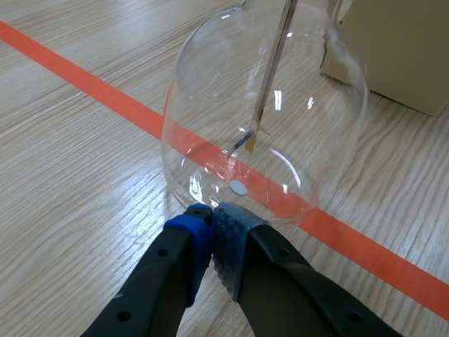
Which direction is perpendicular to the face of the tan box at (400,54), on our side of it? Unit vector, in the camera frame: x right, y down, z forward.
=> x=-0.55, y=0.54, z=-0.64
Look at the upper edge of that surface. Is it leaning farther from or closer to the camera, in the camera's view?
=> closer to the camera
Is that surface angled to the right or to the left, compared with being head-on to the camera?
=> to the left
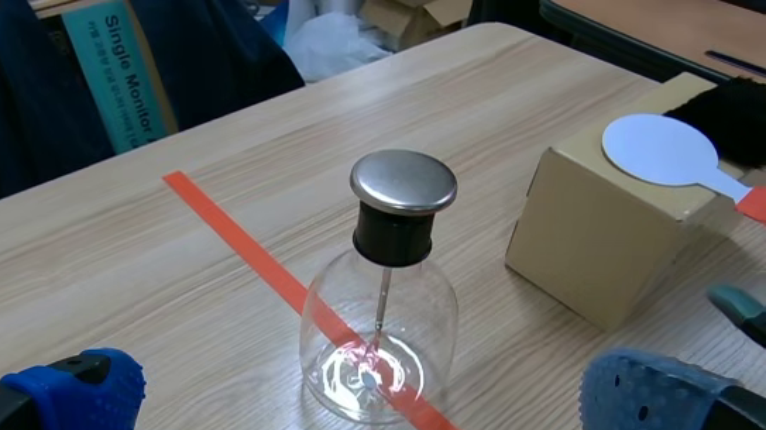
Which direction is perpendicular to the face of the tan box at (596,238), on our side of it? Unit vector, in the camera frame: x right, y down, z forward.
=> x=-0.71, y=0.37, z=-0.60
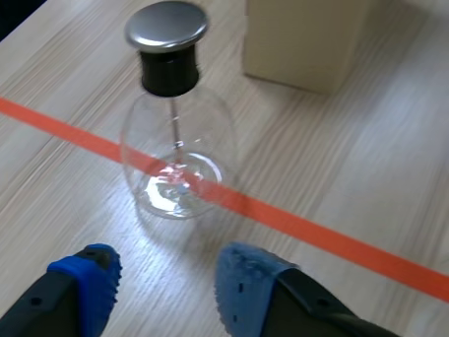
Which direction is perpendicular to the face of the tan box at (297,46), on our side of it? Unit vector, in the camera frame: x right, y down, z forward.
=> x=-0.44, y=0.68, z=-0.59
